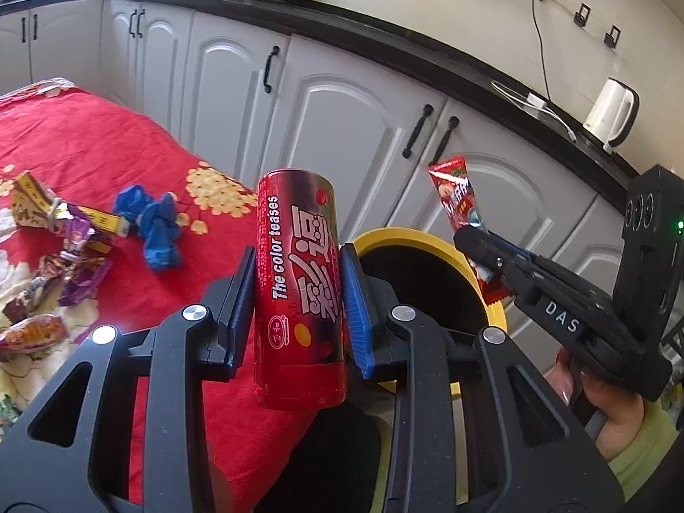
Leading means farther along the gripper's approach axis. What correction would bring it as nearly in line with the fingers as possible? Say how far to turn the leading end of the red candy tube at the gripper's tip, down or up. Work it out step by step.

Ends: upper (294,168); lower (304,411)
Axis, lower to upper (right, down, forward): x=-0.09, y=-0.96, z=0.27
Fingers: x=-0.15, y=-0.48, z=0.86
Result: Turn it down by 45°.

